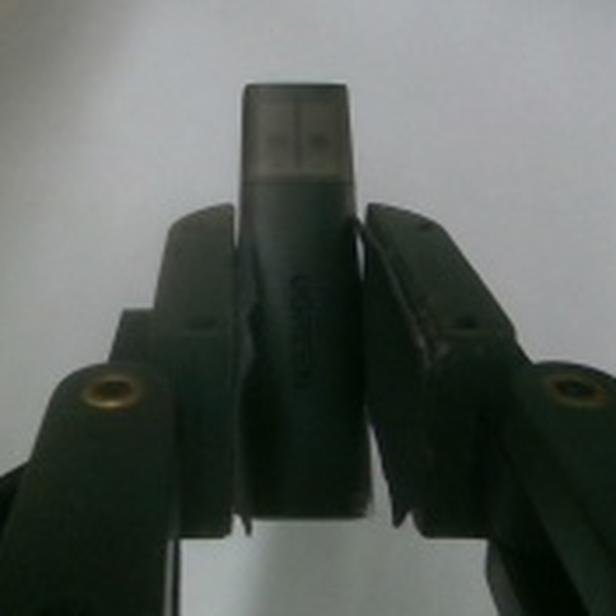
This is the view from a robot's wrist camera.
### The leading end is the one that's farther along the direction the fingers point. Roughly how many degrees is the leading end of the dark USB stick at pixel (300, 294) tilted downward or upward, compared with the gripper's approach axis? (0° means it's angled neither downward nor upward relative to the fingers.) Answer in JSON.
{"direction": "up", "degrees": 54}

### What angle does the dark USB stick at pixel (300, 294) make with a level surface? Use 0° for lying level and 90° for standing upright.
13°

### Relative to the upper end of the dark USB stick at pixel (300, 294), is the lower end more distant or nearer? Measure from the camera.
nearer

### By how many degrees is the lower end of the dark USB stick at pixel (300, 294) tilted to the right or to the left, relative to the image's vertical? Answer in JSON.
{"direction": "right", "degrees": 2}

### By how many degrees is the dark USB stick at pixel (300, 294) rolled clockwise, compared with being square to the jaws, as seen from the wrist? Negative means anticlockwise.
0

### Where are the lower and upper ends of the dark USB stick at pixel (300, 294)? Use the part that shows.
(306, 516) and (294, 83)

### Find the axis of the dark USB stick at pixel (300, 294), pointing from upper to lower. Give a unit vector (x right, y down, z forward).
[0.02, 0.98, -0.21]

